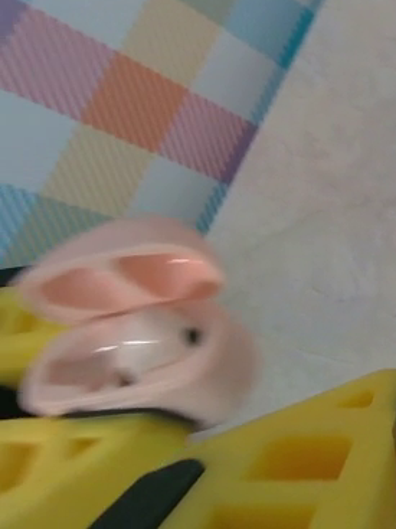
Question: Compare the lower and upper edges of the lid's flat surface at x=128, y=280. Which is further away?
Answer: The lower edge.

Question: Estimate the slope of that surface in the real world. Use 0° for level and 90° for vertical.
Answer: 64°.

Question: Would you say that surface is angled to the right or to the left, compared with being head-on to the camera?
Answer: To the left.

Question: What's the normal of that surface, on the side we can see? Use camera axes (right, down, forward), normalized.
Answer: (-0.36, 0.63, -0.69)

